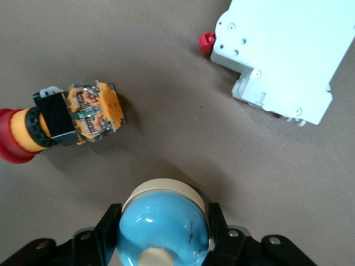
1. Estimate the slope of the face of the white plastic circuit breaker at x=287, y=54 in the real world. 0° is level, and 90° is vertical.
1 deg
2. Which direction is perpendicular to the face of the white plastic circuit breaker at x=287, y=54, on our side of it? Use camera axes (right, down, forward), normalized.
[-0.10, 0.20, -0.97]
